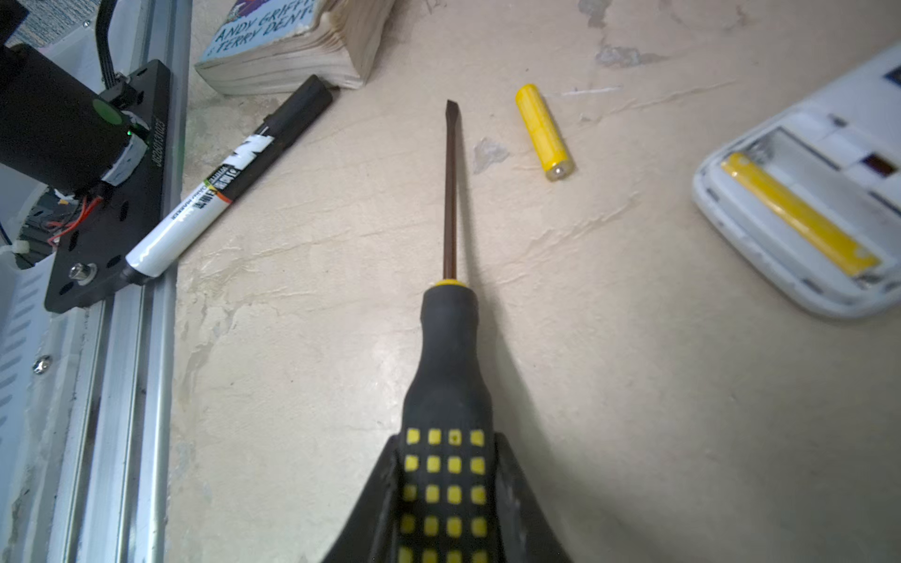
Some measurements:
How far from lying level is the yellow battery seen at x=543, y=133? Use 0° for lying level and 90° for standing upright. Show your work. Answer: Ends: upper x=524, y=86; lower x=562, y=178
Axis, lower to upper (right, down, forward): [-0.19, -0.89, 0.41]
Up: [-0.27, -0.35, -0.90]
Result: 1°.
